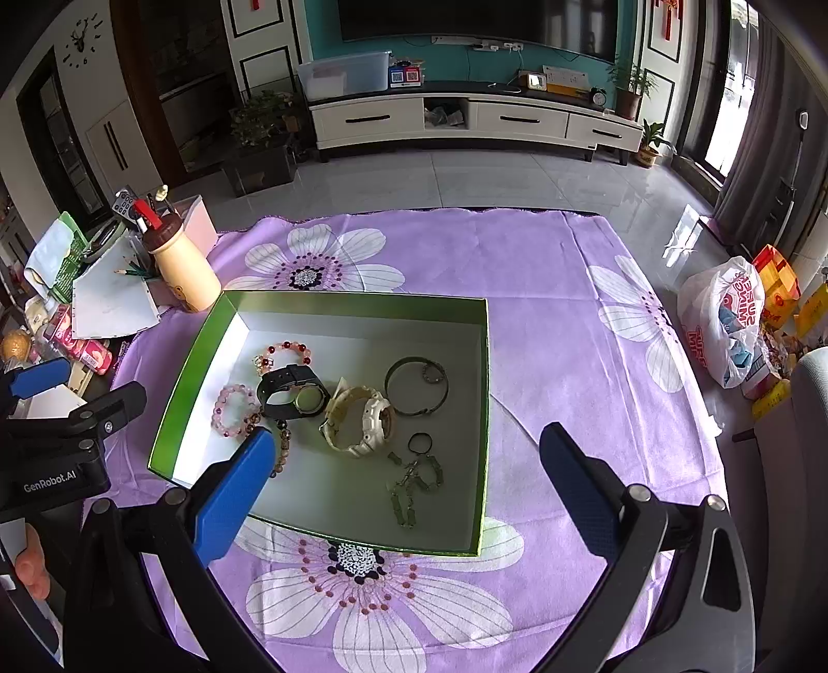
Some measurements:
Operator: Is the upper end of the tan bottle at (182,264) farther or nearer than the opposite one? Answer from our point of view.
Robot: nearer
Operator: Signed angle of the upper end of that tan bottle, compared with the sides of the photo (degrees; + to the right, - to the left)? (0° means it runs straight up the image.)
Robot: -32
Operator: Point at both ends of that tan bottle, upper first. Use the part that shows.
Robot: (156,221) and (210,306)
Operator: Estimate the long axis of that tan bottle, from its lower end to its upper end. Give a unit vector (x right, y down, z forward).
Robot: x=-0.08, y=-0.61, z=-0.79
